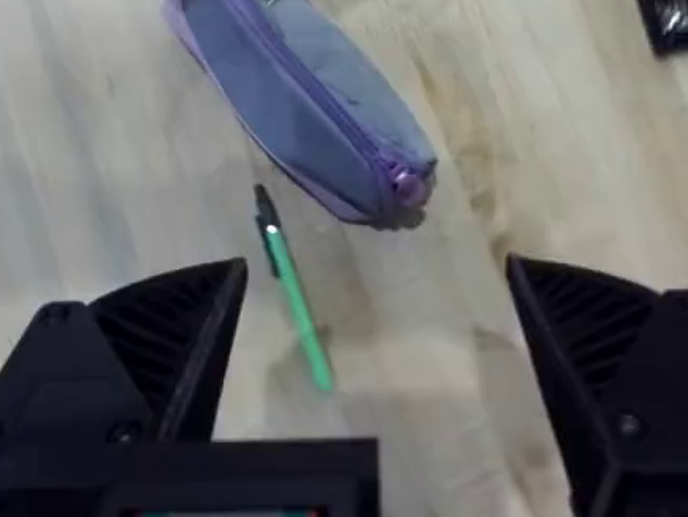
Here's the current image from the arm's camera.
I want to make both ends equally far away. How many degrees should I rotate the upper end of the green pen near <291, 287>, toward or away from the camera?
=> turn it 4 degrees toward the camera
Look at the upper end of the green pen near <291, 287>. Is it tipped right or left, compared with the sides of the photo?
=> left
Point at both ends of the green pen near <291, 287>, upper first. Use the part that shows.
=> <254, 186> and <328, 391>
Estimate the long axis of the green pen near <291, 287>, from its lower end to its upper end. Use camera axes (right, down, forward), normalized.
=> x=-0.35, y=-0.93, z=0.08
